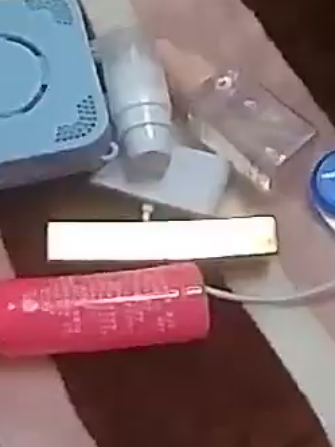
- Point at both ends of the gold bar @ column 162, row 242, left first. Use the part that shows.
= column 47, row 241 and column 277, row 235
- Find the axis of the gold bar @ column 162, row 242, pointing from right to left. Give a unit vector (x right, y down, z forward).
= x=-0.98, y=0.02, z=-0.17
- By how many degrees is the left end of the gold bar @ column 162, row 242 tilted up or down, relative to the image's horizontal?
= 2 degrees down.
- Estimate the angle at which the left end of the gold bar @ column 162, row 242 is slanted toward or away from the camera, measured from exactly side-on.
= 10 degrees toward.
